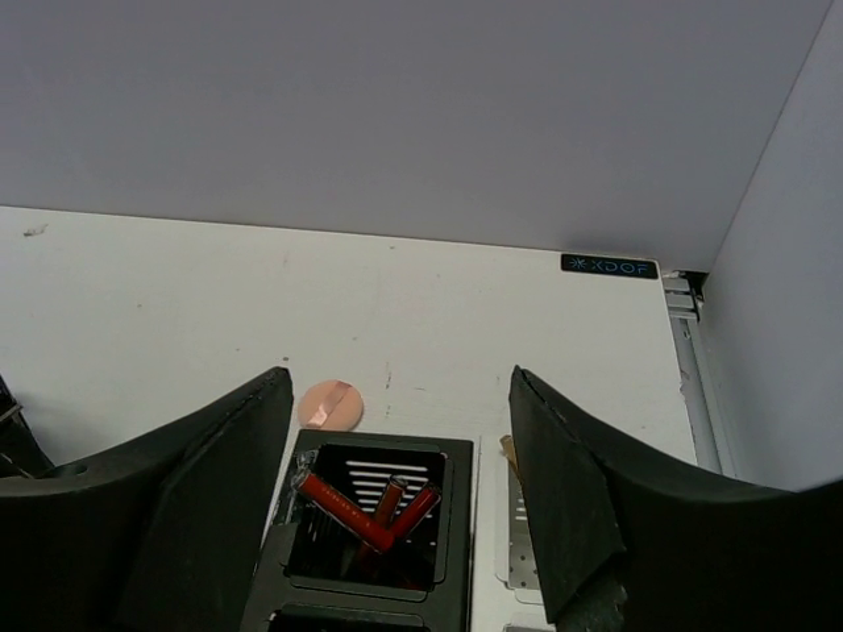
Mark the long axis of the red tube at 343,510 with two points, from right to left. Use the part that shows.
391,547 and 296,473
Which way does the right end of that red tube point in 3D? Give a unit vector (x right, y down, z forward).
(0.77, 0.64, 0.07)
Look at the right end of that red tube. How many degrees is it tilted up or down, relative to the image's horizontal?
38° down
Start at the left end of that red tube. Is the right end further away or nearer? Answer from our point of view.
further away
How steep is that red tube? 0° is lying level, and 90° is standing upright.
32°
